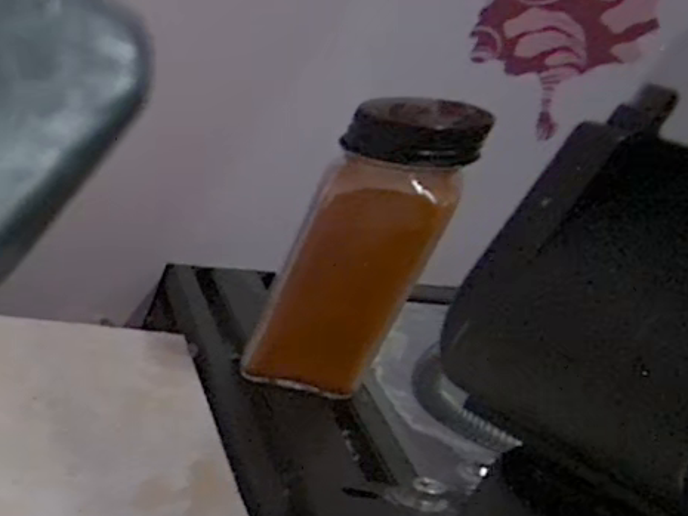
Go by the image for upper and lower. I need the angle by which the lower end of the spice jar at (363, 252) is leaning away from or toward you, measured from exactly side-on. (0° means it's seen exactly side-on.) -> 10 degrees away from me
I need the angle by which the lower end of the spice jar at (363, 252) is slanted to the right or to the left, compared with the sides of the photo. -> 25 degrees to the left
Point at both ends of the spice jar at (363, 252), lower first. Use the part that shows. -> (297, 390) and (435, 99)
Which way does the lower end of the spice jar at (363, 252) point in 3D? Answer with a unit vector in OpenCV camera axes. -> (-0.29, 0.94, 0.18)
